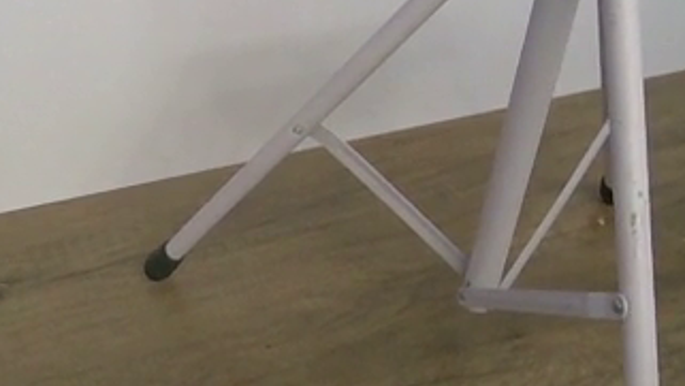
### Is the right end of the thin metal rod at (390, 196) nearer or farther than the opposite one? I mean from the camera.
Farther

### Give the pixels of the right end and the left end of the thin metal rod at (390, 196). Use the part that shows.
(465, 268) and (316, 126)

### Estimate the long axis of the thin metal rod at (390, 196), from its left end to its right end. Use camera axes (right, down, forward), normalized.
x=0.70, y=0.66, z=0.26

